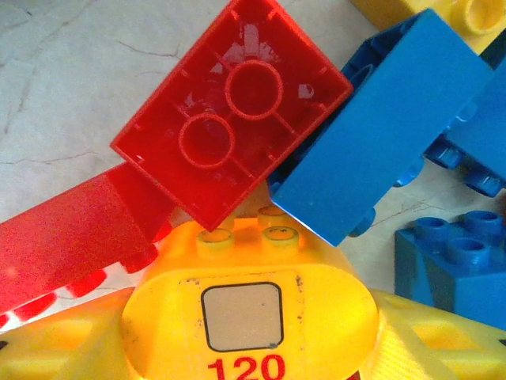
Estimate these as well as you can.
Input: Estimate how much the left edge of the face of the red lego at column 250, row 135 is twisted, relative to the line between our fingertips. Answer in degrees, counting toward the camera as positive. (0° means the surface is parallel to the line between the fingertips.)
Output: 0
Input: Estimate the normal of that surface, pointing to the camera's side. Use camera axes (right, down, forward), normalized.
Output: [0.02, 0.25, -0.97]
